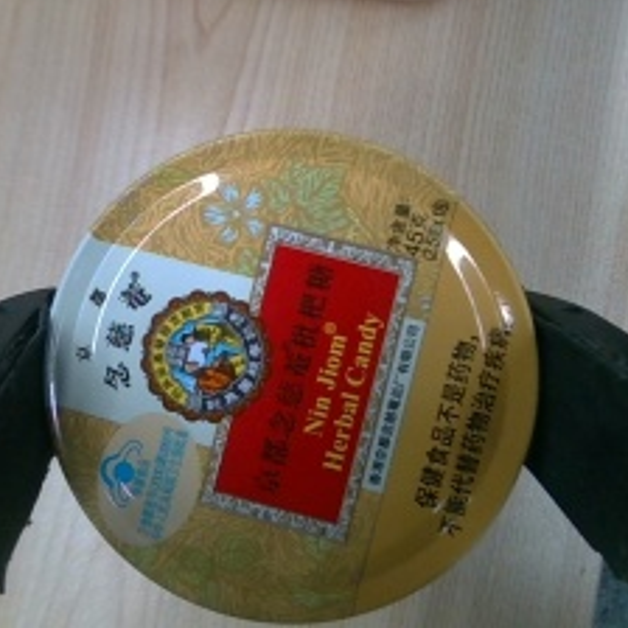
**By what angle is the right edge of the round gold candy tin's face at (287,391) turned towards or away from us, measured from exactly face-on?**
3 deg away

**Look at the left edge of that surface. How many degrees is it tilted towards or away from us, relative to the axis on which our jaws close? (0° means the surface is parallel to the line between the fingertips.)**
4 deg away

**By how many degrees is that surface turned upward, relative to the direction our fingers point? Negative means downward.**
17

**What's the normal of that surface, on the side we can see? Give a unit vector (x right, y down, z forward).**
x=0.09, y=0.05, z=-0.99

